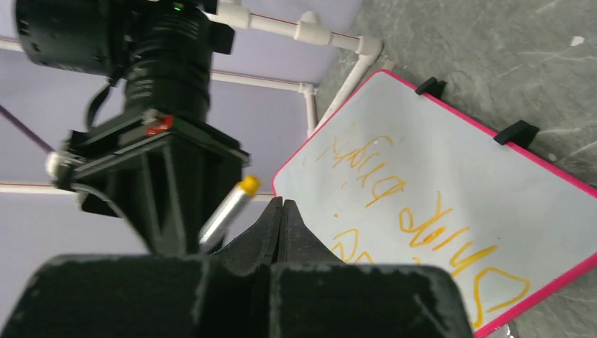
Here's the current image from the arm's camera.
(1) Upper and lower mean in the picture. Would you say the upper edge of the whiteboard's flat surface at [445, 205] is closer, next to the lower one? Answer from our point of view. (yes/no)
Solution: no
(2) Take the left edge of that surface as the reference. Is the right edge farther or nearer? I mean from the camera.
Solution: nearer
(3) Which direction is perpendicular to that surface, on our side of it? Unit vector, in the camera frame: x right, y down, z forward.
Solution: (-0.69, -0.50, -0.52)
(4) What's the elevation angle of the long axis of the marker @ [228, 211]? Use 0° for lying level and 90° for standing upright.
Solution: 29 degrees
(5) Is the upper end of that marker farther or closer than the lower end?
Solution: closer
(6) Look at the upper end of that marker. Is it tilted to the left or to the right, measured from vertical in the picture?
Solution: right
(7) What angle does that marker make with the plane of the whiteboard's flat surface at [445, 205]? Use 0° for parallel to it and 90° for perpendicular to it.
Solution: 4 degrees
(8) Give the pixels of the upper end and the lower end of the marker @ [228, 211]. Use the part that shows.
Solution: [255, 176] and [199, 249]
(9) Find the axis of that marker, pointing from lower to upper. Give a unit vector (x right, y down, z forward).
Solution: (0.61, -0.76, -0.24)
